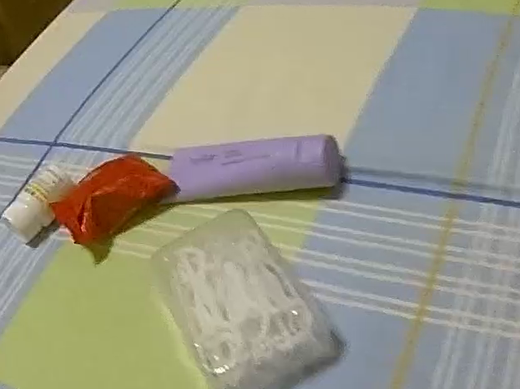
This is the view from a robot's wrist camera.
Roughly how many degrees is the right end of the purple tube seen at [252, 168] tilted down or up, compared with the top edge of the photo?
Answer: Up by 6°
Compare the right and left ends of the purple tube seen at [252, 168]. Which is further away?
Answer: The left end
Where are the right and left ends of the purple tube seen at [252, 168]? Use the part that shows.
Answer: [341, 159] and [164, 179]
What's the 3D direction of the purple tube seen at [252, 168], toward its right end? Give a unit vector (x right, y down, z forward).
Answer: [0.88, -0.08, -0.48]
